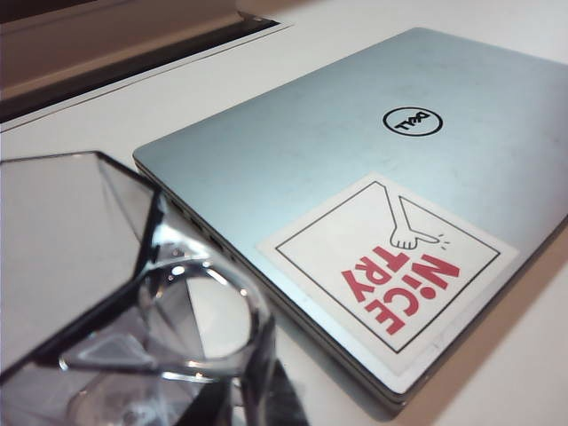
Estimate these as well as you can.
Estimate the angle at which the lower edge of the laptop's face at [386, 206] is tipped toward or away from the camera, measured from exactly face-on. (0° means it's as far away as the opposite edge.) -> Toward by 49°
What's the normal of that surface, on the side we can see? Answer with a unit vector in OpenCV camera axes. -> [-0.07, -0.73, -0.68]
